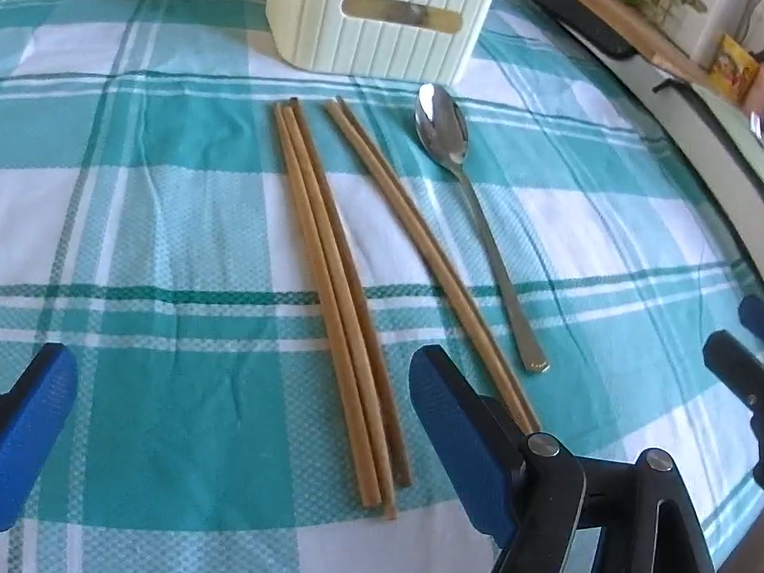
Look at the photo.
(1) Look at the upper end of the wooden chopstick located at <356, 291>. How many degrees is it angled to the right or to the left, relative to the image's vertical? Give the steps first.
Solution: Ends: upper <293, 98>; lower <407, 486>
Result: 16° left.
